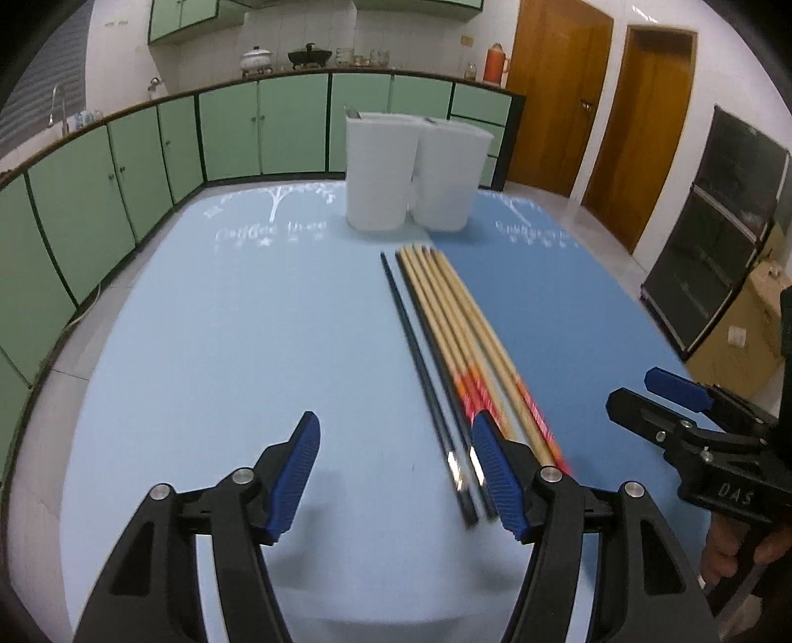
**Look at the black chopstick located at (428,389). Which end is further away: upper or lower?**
Upper.

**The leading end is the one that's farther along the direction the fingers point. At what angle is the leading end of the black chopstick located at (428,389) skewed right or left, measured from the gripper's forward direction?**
Left by 15°.

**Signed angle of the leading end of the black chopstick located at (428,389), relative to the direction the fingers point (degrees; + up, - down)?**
34

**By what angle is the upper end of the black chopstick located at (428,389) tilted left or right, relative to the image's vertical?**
Left by 19°.

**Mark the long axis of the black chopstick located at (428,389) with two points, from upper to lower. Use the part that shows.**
(381,252) and (473,525)

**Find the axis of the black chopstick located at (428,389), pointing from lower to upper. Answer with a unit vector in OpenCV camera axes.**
[-0.22, -0.70, 0.67]

